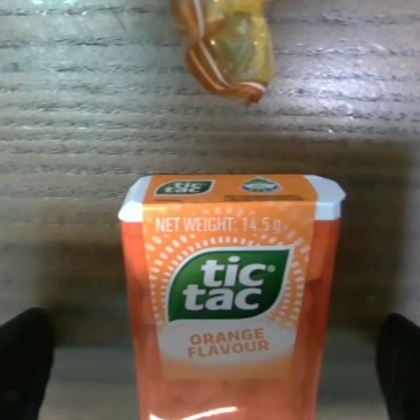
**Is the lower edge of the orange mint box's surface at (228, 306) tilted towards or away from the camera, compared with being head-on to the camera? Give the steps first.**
Normal (right, down, forward): (0.04, 0.41, -0.91)
Result: away

